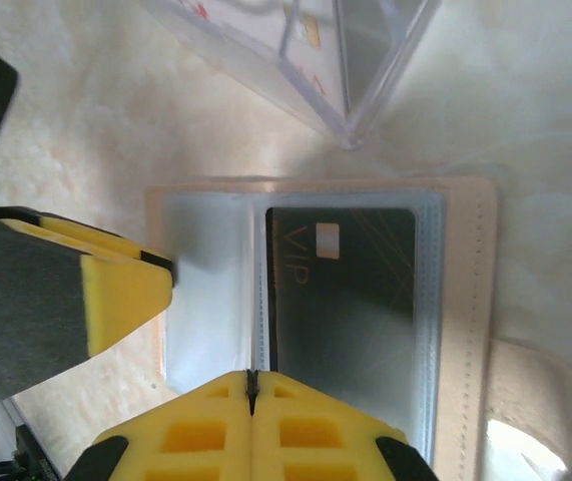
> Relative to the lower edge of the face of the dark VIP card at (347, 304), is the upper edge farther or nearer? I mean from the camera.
Nearer.
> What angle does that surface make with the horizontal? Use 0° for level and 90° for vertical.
3°.
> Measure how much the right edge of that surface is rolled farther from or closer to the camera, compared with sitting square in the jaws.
Closer to the camera by 42°.
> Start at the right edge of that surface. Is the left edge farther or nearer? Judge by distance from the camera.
Farther.
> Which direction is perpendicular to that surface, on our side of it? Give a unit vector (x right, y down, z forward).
(-0.60, 0.08, -0.80)
